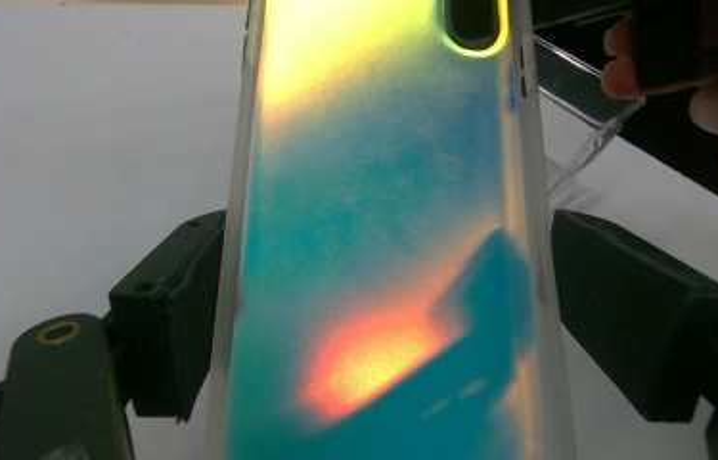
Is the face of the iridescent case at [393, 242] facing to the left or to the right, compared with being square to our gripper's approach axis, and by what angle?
right by 3 degrees

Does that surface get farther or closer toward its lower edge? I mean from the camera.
closer

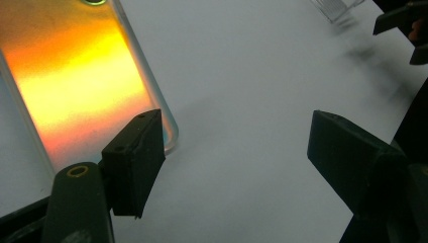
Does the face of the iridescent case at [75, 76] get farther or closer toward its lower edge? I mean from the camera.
closer

